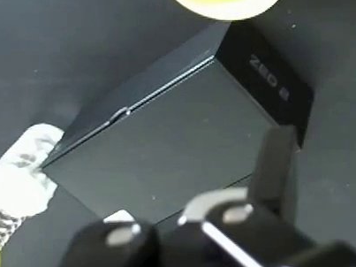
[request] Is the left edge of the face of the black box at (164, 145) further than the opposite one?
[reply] Yes.
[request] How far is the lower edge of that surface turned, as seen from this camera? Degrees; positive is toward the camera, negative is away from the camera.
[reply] -42
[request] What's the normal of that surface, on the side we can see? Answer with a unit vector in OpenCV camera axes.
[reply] x=-0.29, y=0.62, z=-0.73
